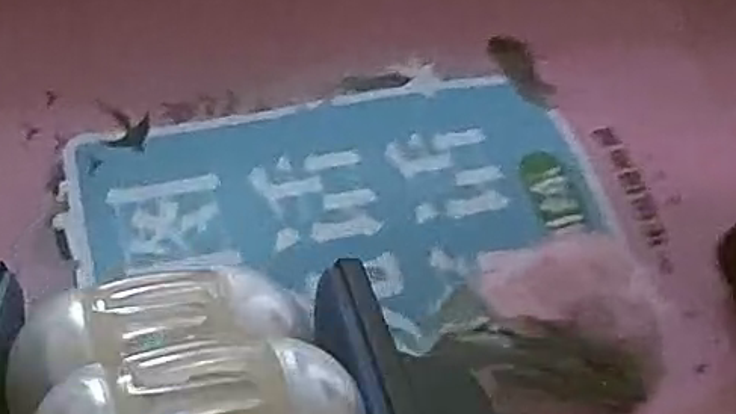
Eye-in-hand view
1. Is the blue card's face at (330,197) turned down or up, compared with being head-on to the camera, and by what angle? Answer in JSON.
{"direction": "up", "degrees": 34}
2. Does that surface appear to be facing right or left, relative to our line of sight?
Right.
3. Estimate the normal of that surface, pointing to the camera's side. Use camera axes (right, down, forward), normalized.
x=0.20, y=-0.54, z=-0.82
